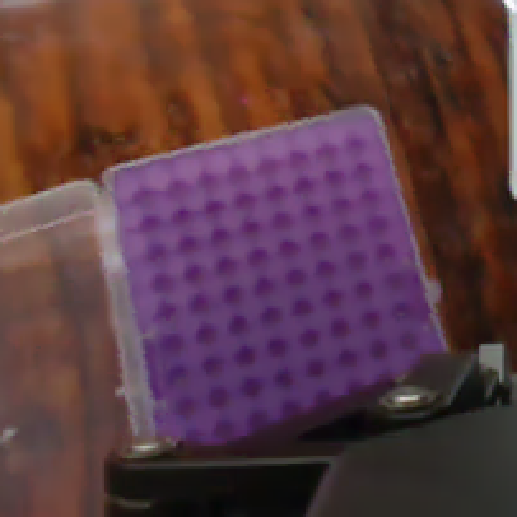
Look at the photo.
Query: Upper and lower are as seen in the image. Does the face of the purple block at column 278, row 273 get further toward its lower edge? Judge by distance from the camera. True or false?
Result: false
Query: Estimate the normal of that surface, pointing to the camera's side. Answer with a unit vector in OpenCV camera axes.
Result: [-0.07, -0.30, -0.95]
